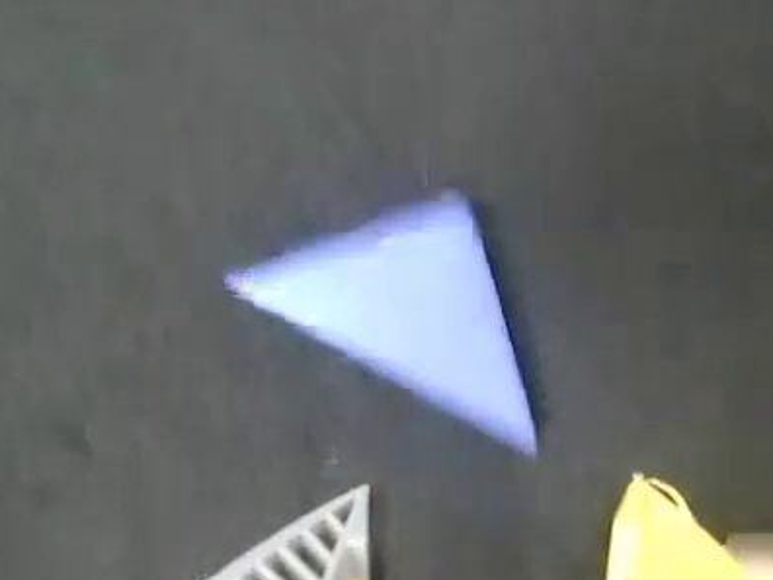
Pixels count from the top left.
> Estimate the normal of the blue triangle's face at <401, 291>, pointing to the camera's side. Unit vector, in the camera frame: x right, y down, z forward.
[-0.04, 0.17, -0.99]
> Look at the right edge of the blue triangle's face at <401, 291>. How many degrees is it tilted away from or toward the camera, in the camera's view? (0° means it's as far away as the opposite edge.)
1 degree toward
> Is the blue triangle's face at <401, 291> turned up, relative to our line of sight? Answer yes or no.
no
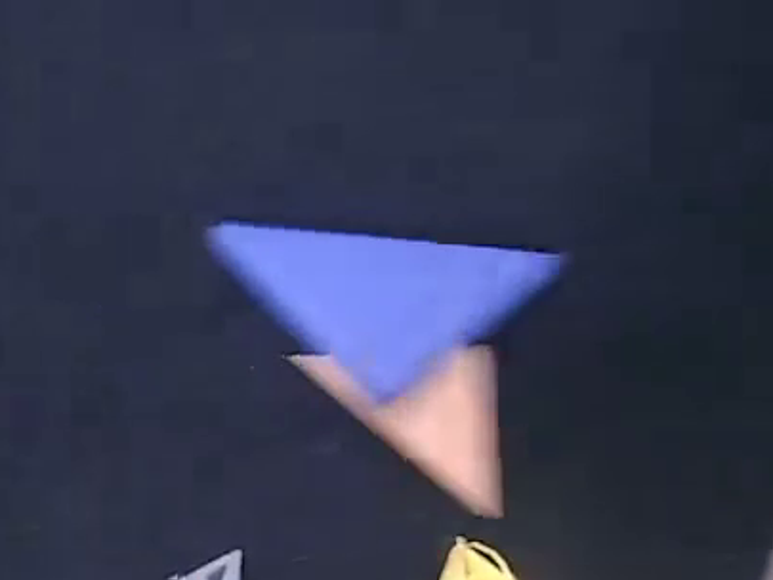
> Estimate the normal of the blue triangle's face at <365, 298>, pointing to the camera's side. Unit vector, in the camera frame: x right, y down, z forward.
[0.07, -0.03, -1.00]
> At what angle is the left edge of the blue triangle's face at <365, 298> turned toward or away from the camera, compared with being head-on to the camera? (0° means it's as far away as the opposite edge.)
3 degrees toward
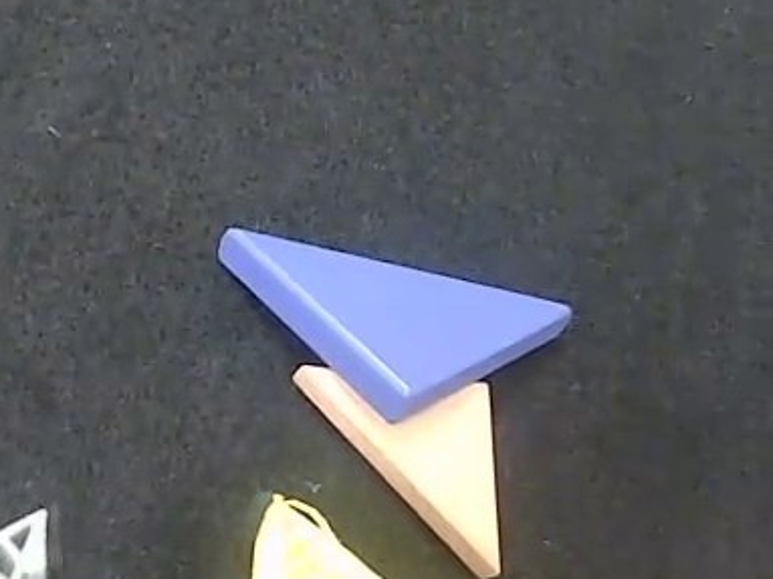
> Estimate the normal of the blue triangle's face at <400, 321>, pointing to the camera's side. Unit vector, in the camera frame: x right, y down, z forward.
[0.35, -0.64, -0.68]
